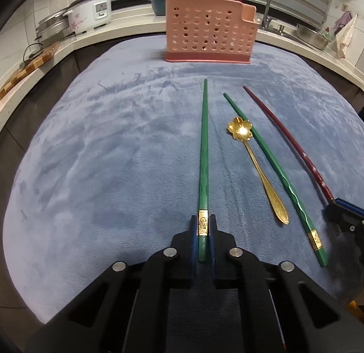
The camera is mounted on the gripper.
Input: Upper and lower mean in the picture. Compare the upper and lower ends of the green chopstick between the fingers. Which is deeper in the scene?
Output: the upper end
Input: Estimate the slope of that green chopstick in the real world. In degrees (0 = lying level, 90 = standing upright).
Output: 0 degrees
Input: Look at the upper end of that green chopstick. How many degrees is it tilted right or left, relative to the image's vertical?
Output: right by 1 degree
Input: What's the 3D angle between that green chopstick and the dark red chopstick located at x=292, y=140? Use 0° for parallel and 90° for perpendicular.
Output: 23 degrees
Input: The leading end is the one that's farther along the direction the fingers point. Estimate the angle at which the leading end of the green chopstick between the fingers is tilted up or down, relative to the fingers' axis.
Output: up by 45 degrees
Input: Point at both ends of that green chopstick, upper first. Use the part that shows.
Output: x=205, y=79 and x=202, y=262
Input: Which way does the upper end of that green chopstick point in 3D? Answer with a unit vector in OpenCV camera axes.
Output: (0.08, -0.87, 0.49)
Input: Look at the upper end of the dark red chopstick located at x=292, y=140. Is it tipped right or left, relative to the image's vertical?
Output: left
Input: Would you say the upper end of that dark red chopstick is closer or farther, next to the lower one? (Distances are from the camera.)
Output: farther
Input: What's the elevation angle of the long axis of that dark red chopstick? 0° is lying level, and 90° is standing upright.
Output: 1 degree
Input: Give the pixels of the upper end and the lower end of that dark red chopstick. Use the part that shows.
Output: x=242, y=86 and x=332, y=201
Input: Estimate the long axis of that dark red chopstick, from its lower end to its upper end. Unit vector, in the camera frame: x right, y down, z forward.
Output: (-0.31, -0.82, 0.49)
